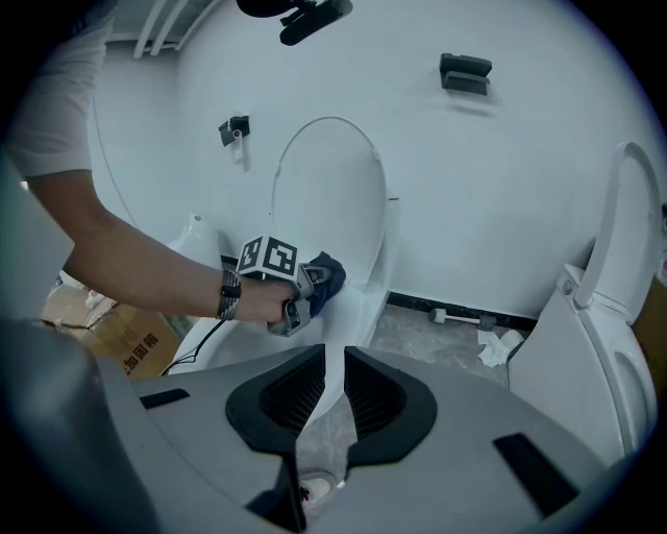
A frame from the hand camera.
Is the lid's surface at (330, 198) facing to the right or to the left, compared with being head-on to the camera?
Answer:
left
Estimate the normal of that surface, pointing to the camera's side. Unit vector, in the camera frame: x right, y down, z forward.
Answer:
(-0.45, 0.31, -0.84)
